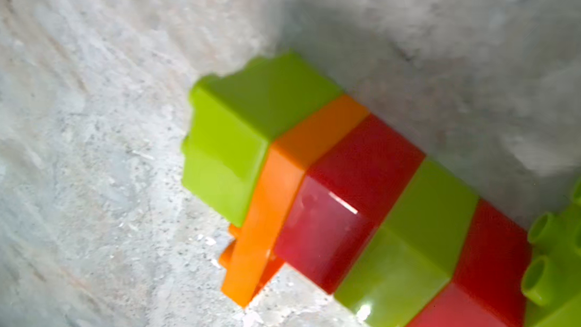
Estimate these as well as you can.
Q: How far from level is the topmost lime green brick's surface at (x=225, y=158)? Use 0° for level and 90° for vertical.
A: 6 degrees.
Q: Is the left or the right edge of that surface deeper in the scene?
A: The left edge.
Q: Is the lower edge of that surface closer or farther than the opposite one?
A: Farther.
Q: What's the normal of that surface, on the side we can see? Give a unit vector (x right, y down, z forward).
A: (-0.64, 0.40, -0.66)
